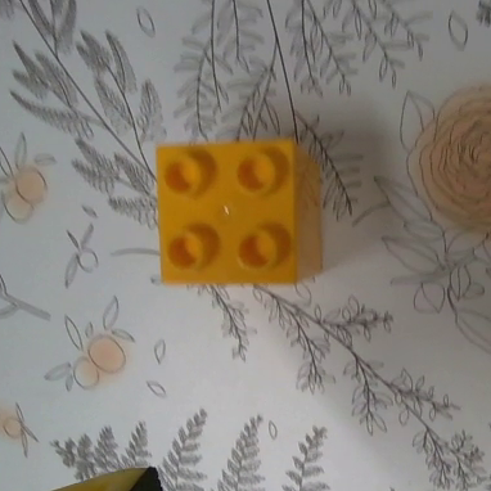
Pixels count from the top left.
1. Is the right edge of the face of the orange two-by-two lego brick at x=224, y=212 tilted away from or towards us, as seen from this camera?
Towards
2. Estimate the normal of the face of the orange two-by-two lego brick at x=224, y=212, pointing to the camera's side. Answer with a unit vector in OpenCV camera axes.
[-0.25, 0.02, -0.97]
